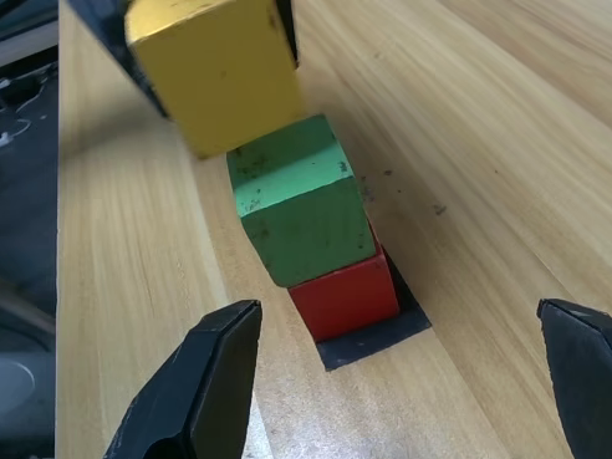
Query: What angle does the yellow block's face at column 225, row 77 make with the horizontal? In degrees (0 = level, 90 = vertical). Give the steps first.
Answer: Normal (right, down, forward): x=0.19, y=0.59, z=-0.79
Up: x=-0.27, y=-0.69, z=-0.68
Result: 86°
